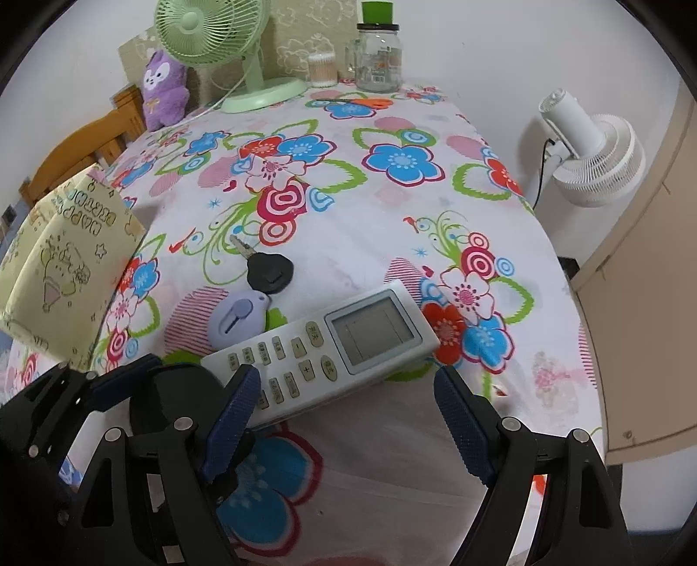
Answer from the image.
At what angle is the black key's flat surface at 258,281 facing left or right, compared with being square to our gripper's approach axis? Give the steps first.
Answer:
Normal (right, down, forward): [-0.08, -0.54, -0.84]
Fingers: [-0.01, -0.20, 0.98]
Result: 7° left.
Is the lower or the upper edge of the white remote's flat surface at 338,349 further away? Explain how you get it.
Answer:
Normal (right, down, forward): [-0.03, -0.56, -0.83]
Result: Upper.
